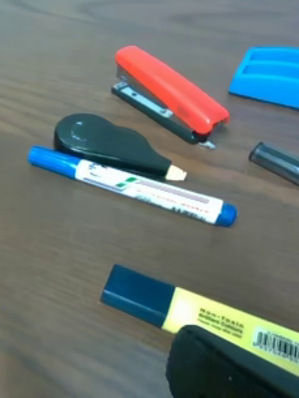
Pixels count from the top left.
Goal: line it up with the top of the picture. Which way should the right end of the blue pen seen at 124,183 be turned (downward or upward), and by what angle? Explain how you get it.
Ends: right 235,218; left 29,154
Result: turn it 17° upward
